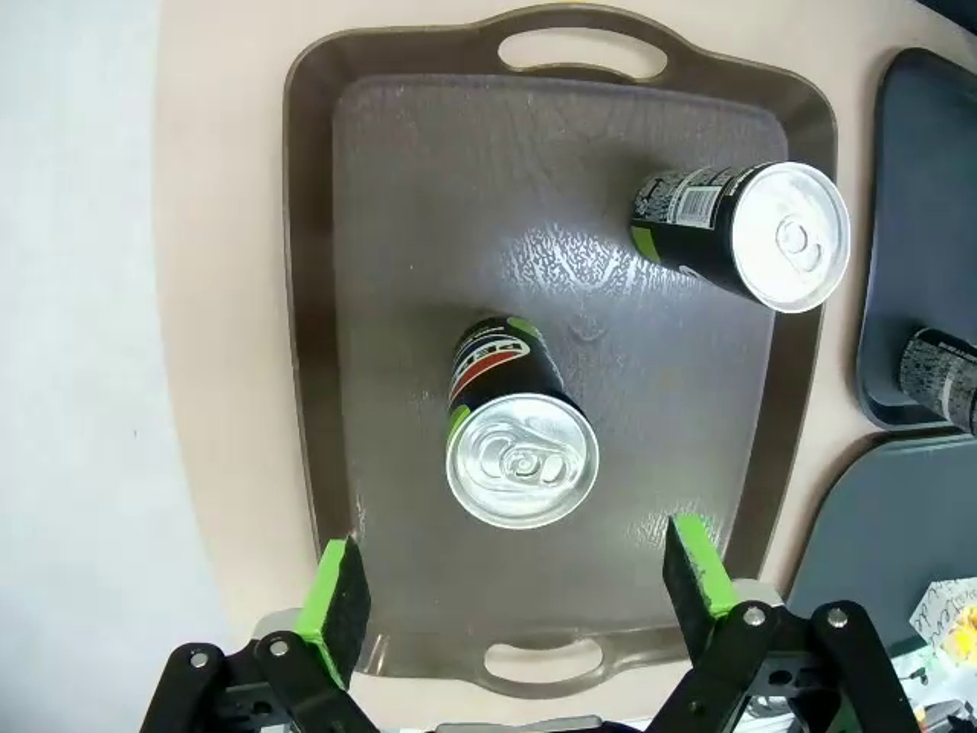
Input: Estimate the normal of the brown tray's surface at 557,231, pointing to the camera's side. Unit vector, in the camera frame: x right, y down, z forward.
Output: (0.05, 0.31, -0.95)
